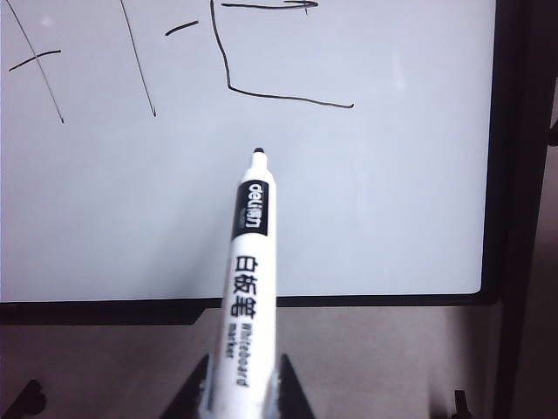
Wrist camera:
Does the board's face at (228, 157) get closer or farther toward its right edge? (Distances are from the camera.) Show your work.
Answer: Normal (right, down, forward): [-0.18, 0.56, -0.81]
Result: closer
